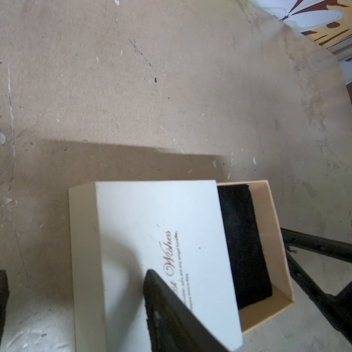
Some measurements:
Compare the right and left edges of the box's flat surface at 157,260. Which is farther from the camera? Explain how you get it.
Normal (right, down, forward): (0.76, -0.16, -0.64)
Result: Right.
